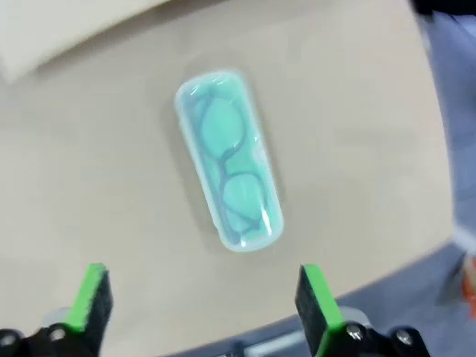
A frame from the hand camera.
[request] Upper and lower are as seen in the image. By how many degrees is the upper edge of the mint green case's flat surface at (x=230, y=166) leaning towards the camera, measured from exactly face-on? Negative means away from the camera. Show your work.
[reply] Normal (right, down, forward): x=0.19, y=0.18, z=-0.97
Result: 8
